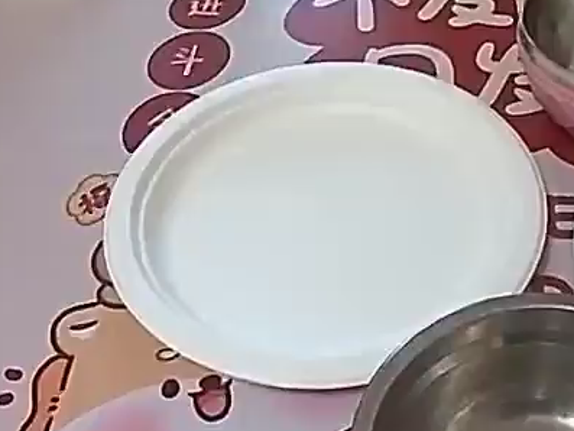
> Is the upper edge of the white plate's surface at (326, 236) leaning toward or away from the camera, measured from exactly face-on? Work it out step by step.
Normal (right, down, forward): [-0.10, -0.68, -0.73]
Result: away
